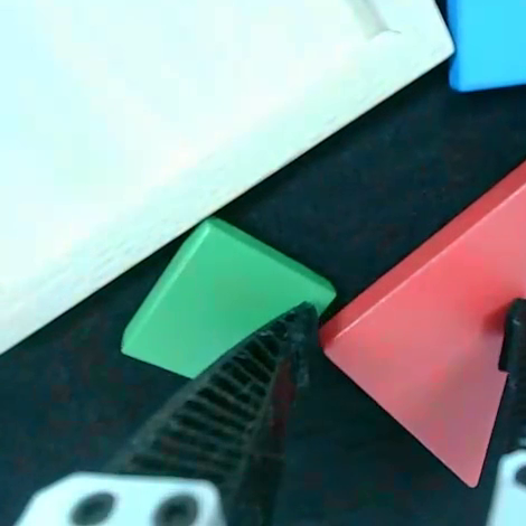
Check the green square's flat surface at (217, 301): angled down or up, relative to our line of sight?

down

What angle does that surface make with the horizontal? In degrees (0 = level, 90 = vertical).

3 degrees

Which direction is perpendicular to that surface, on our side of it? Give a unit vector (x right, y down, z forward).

[-0.06, 0.44, -0.89]

